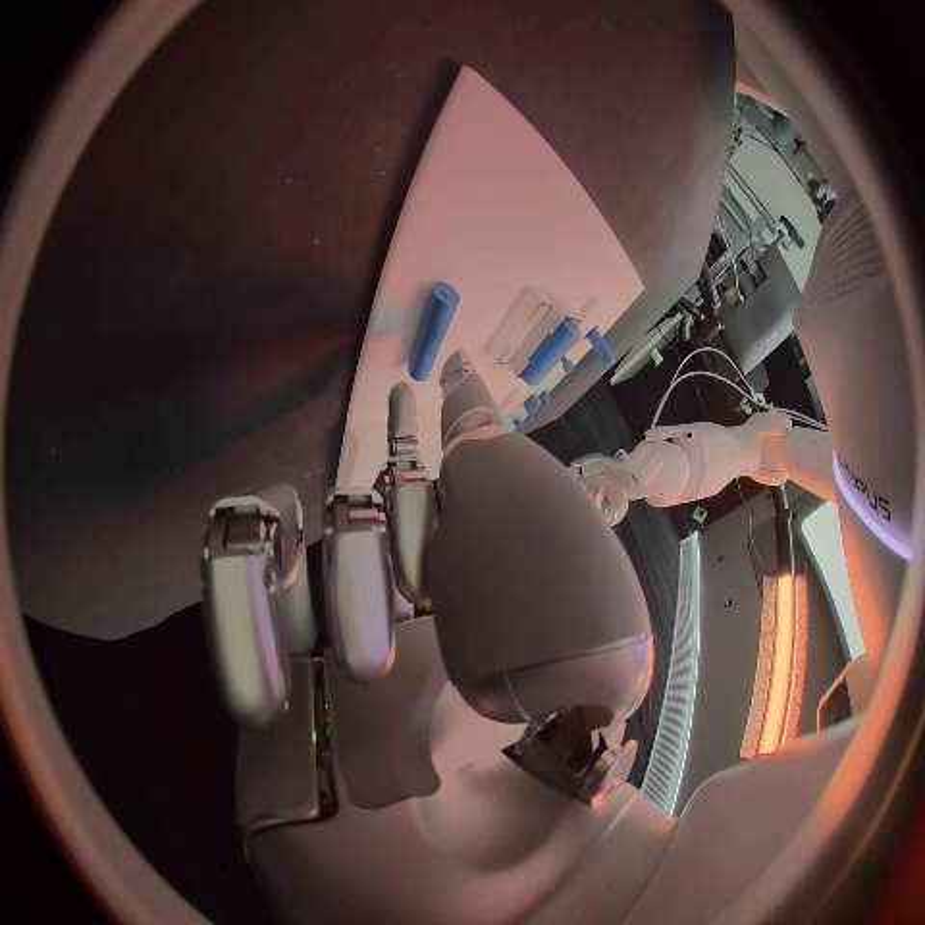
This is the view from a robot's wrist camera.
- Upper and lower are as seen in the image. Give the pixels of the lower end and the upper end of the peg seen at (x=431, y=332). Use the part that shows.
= (x=413, y=378) and (x=450, y=285)
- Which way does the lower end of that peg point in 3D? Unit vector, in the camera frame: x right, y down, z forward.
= [-0.43, 0.43, 0.80]
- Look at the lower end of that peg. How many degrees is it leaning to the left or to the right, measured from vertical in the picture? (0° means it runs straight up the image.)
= Left by 21°
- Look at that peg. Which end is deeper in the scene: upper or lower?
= Lower
